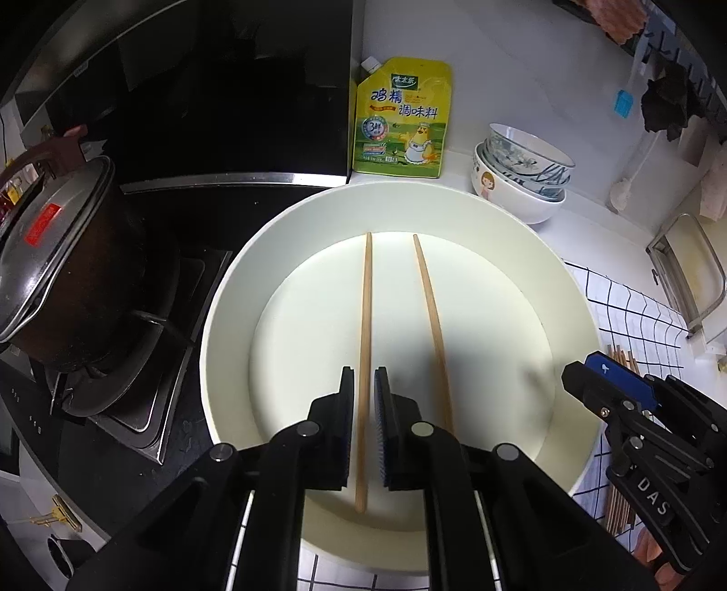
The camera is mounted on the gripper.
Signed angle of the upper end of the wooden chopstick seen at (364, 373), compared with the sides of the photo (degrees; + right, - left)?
2

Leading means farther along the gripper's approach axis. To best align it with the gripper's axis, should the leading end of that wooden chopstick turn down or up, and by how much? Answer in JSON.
{"turn": "down", "degrees": 45}

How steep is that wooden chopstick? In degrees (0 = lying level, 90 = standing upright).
1°

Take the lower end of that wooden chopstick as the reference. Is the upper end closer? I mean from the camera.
nope

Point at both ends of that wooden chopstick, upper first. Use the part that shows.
(369, 232) and (359, 513)

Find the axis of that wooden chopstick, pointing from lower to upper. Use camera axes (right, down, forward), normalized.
(0.03, -0.85, 0.53)

